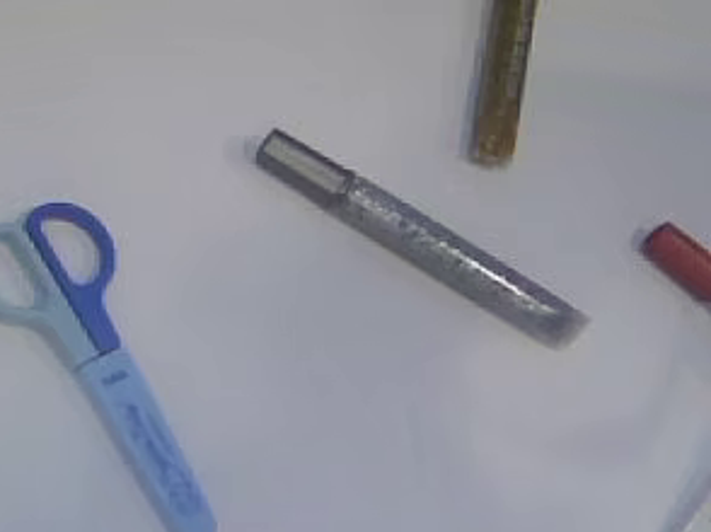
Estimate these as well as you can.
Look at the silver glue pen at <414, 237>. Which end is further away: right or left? Right.
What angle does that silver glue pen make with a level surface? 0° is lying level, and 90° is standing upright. 0°.
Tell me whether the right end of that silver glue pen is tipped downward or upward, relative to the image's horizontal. Down.
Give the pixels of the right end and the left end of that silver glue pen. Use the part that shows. <576, 335> and <261, 144>
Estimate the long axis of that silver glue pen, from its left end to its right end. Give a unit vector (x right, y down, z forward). (0.82, 0.53, 0.23)
